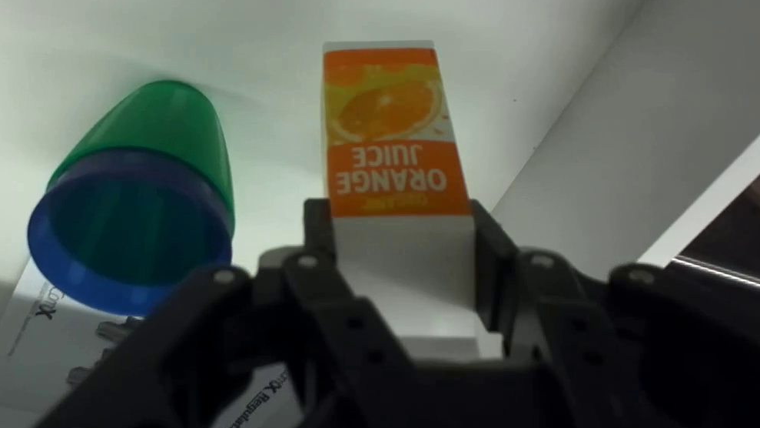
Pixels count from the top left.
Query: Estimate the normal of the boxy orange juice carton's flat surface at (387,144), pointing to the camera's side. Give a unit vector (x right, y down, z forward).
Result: x=0.08, y=-0.49, z=-0.87
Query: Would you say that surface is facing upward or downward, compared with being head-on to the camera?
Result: Upward.
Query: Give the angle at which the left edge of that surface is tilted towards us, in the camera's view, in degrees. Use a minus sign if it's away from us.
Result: 6
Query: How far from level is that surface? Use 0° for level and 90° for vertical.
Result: 68 degrees.
